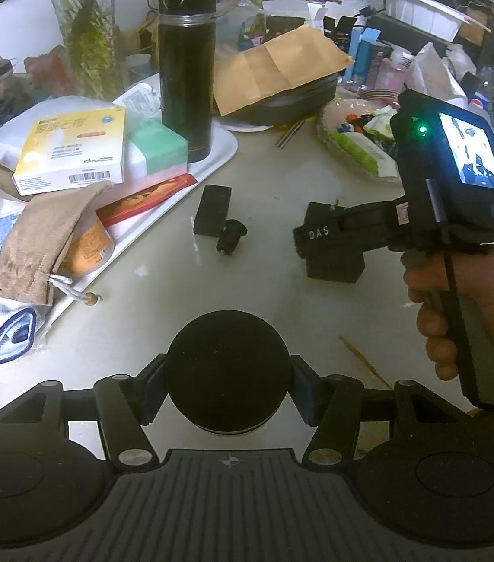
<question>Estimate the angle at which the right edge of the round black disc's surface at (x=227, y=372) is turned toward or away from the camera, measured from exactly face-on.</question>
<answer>toward the camera by 4 degrees</answer>
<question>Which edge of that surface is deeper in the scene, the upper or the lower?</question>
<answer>the upper edge</answer>
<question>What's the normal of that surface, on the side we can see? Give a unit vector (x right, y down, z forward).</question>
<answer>x=-0.01, y=-0.53, z=-0.85</answer>
